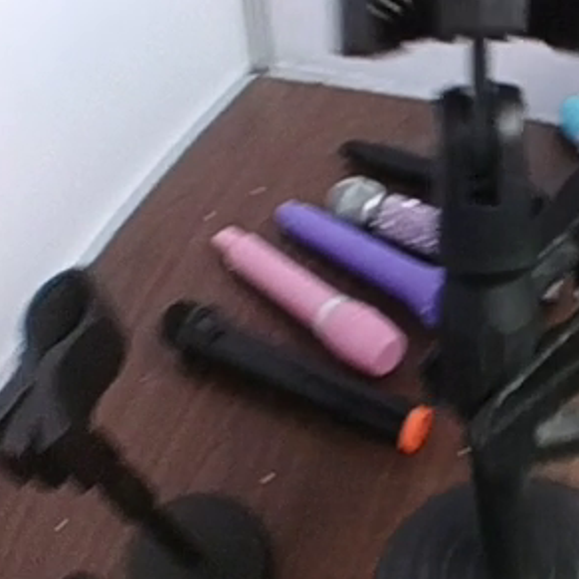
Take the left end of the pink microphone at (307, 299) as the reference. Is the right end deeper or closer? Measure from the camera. Closer
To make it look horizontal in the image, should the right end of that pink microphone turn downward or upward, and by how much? Turn it upward by 37 deg
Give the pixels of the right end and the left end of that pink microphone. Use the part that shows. (397, 365) and (218, 230)
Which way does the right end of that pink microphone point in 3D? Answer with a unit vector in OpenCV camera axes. (0.60, 0.44, -0.67)
